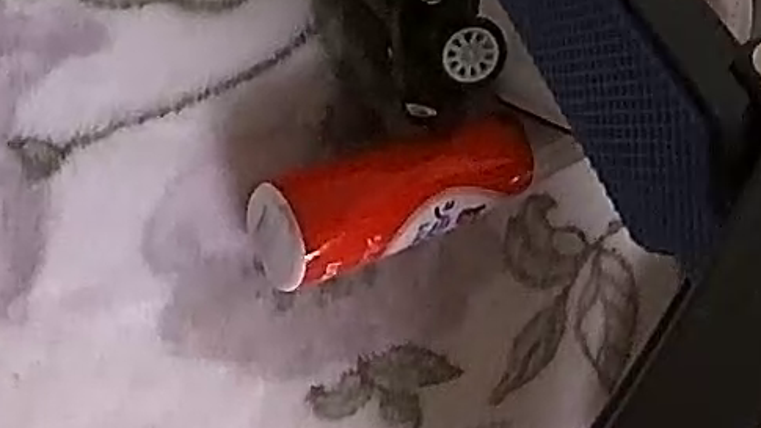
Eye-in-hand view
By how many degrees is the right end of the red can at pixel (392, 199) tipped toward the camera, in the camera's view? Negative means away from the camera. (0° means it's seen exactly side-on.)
-24
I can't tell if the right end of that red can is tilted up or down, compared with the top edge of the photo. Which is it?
Up
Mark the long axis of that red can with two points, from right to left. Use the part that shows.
(528, 143) and (252, 245)
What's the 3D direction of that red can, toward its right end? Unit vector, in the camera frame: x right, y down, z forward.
(0.87, -0.30, 0.39)
